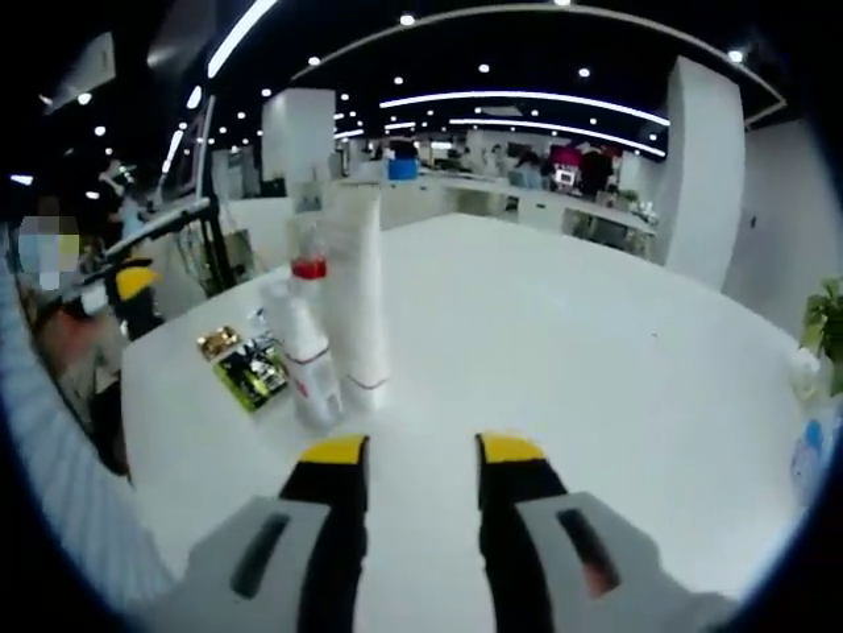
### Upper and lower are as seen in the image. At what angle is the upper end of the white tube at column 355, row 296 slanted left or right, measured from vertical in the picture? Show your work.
Ends: upper column 349, row 184; lower column 370, row 408
Result: 5 degrees left.

